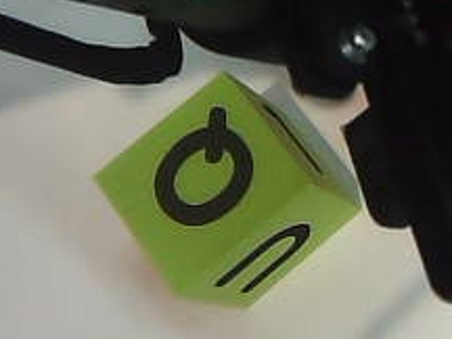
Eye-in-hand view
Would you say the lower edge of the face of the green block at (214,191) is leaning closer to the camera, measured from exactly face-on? Yes
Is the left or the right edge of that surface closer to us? Right
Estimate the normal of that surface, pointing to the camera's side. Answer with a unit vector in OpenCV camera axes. (-0.39, -0.21, -0.90)
